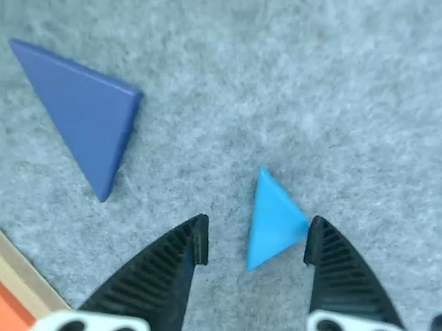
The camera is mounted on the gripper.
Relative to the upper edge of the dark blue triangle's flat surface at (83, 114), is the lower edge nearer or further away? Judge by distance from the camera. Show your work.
Normal (right, down, forward): [-0.07, 0.33, -0.94]
Result: further away
